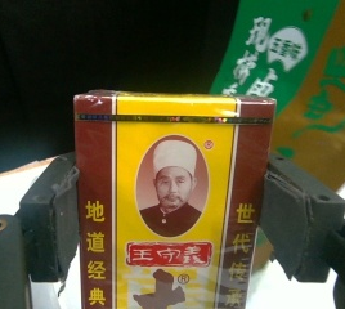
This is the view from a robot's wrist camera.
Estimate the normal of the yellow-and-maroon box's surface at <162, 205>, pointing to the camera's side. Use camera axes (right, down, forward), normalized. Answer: x=0.11, y=0.22, z=-0.97
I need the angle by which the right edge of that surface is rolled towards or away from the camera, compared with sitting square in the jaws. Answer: 0 degrees
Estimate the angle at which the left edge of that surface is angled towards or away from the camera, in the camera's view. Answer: 4 degrees towards
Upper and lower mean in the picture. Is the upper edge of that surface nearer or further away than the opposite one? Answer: Nearer
